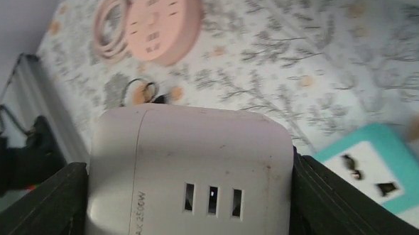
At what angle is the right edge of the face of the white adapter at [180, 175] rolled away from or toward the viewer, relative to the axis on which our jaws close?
4 degrees toward

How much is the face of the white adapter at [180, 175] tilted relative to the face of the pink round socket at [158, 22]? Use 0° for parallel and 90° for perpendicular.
35 degrees

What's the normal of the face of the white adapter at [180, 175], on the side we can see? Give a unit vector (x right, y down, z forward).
x=-0.02, y=0.04, z=-1.00

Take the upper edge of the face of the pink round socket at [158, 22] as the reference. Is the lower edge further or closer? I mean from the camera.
closer

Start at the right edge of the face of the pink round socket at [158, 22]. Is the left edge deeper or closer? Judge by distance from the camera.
deeper

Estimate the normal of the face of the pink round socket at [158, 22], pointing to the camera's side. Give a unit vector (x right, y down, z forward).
x=-0.59, y=-0.08, z=-0.80

